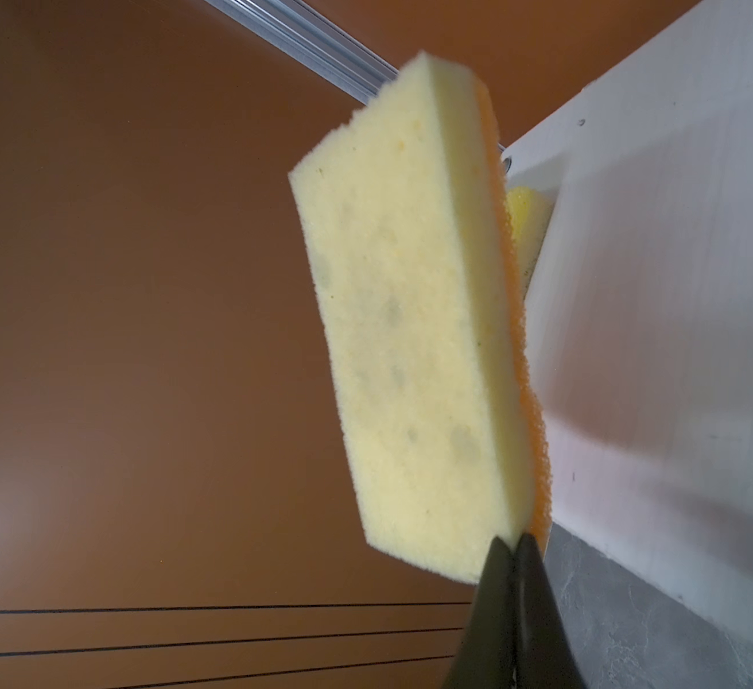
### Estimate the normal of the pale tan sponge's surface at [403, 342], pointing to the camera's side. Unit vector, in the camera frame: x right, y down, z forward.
[-0.86, 0.19, -0.47]

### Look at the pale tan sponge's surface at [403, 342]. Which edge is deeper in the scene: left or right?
left

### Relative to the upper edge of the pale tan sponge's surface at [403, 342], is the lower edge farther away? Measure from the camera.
yes

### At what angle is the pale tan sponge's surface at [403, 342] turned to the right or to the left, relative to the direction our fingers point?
left by 42°

